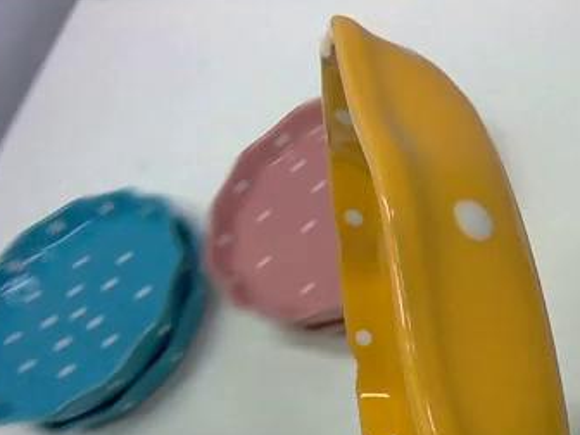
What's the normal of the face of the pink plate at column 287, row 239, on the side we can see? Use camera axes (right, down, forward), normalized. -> [-0.52, -0.58, -0.62]
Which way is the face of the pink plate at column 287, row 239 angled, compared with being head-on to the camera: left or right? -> left
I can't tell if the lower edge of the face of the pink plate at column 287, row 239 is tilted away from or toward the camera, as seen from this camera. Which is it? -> toward
